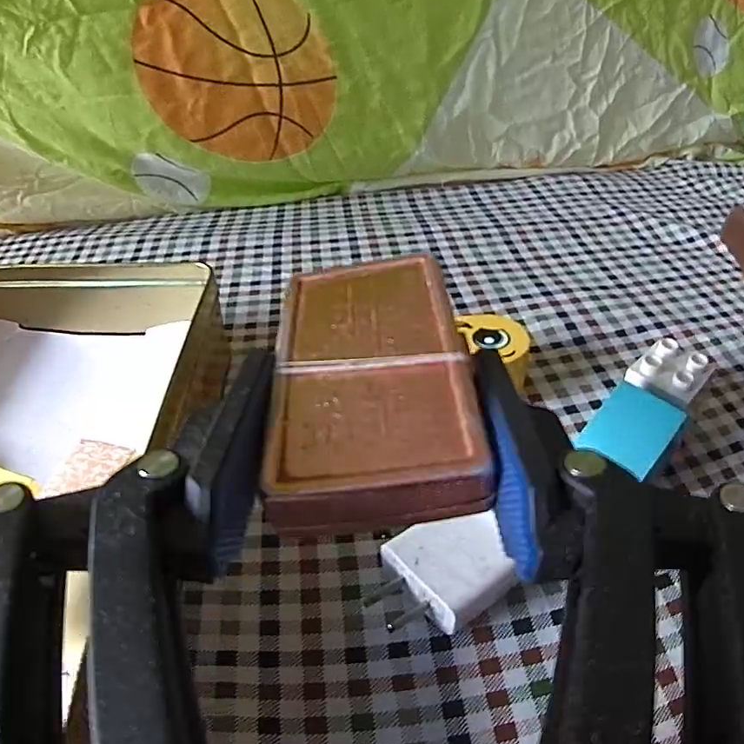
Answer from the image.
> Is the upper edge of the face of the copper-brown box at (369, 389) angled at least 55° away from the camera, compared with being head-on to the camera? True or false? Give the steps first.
Normal (right, down, forward): x=-0.11, y=-0.69, z=-0.72
Result: False
